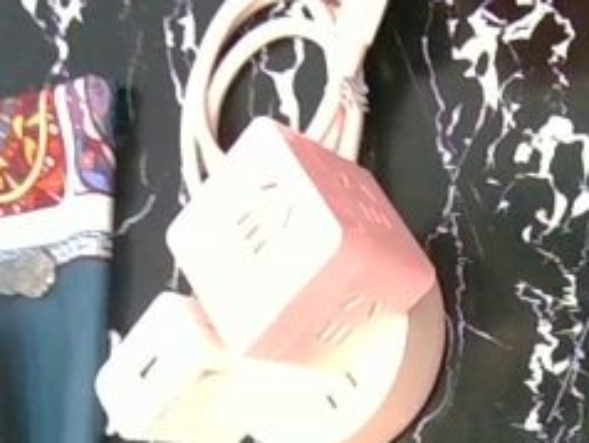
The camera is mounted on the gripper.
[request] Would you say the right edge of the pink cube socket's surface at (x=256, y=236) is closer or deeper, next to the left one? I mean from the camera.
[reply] closer
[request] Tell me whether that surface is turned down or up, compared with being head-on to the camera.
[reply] up
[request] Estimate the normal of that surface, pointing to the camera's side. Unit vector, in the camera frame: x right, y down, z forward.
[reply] x=-0.62, y=-0.25, z=-0.74
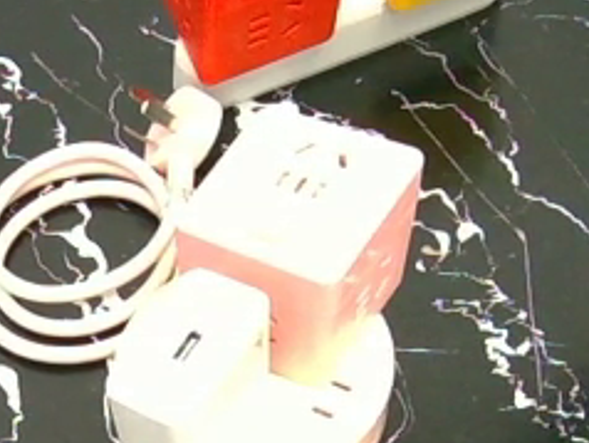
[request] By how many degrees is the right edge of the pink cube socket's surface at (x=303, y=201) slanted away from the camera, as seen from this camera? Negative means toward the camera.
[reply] 1
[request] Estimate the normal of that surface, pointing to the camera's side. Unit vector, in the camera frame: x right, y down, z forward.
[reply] x=0.01, y=-0.67, z=-0.74
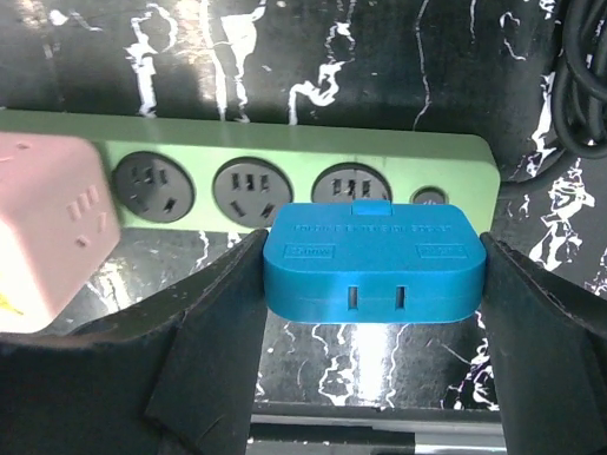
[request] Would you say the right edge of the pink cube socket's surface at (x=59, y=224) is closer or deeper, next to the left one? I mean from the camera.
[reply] deeper
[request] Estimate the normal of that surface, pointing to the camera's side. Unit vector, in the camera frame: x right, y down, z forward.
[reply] x=0.99, y=0.05, z=-0.13
